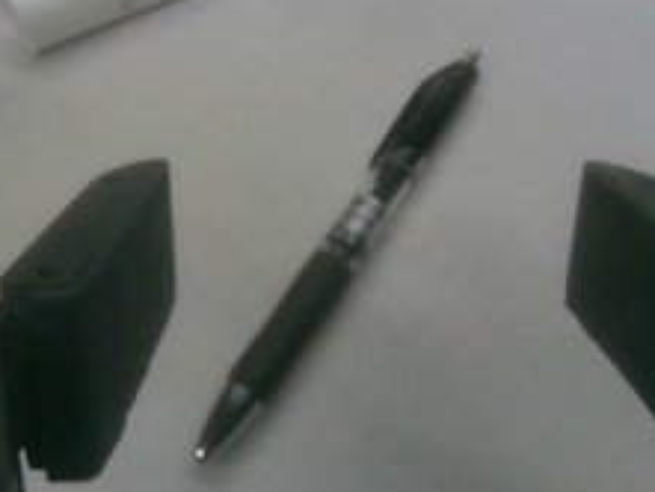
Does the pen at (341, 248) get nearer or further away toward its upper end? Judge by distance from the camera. further away
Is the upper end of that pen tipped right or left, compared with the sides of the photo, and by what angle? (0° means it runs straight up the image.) right by 33°
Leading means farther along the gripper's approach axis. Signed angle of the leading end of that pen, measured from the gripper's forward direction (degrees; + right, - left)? 34
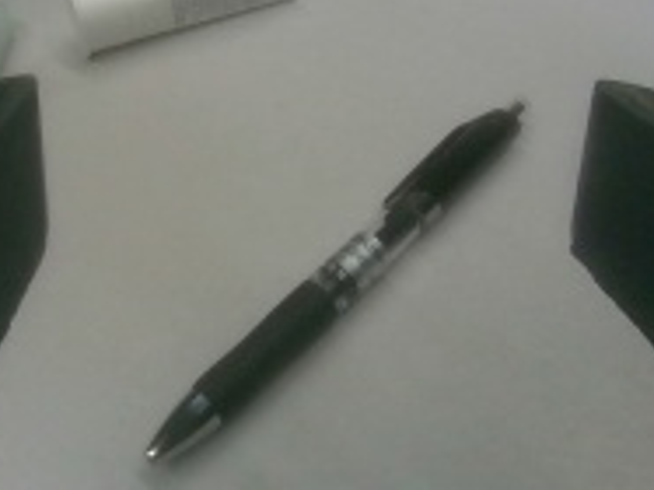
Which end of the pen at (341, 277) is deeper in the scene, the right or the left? right
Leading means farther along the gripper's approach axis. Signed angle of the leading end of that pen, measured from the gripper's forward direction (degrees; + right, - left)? 47
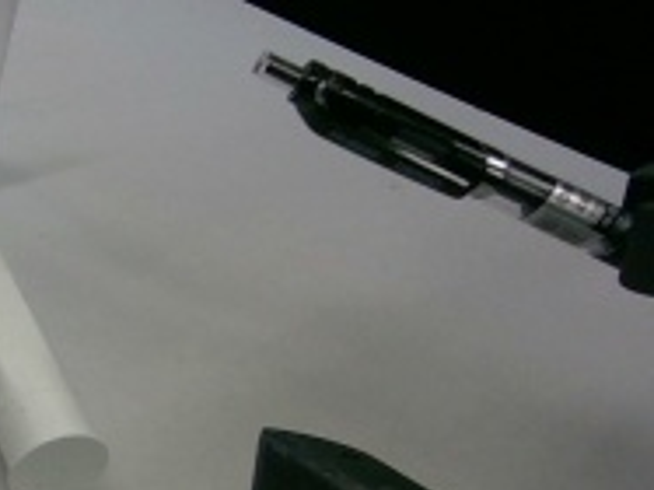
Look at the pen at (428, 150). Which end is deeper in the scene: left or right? right
